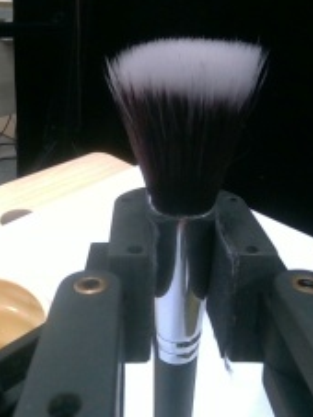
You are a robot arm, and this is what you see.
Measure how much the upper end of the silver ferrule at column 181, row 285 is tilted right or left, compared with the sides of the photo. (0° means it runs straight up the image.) right by 2 degrees
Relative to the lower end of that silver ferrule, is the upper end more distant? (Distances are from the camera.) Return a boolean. false
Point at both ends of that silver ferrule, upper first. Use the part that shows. column 184, row 212 and column 178, row 364
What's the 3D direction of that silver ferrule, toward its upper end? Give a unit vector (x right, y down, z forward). x=0.00, y=-0.87, z=-0.50
